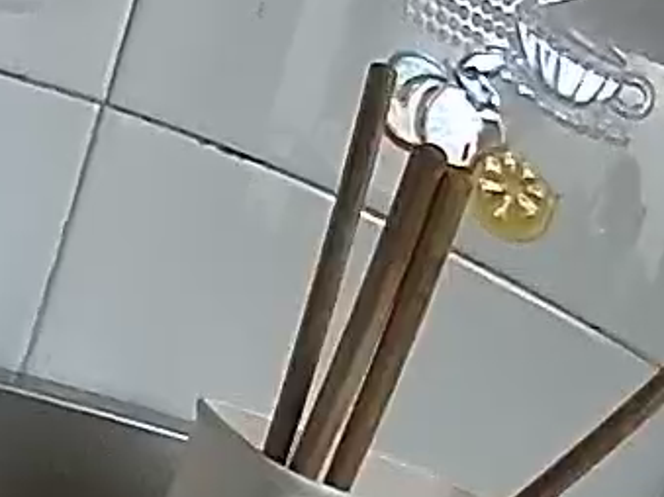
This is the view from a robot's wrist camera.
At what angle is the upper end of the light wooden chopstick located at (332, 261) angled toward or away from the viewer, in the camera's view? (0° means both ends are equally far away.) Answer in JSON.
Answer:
{"direction": "toward", "degrees": 7}
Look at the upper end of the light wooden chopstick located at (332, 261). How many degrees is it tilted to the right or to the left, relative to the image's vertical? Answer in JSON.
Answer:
{"direction": "right", "degrees": 16}
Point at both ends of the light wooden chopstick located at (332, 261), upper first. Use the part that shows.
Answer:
(383, 61) and (272, 461)
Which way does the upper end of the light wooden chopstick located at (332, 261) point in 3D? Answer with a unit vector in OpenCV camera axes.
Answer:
x=0.30, y=-0.95, z=-0.11
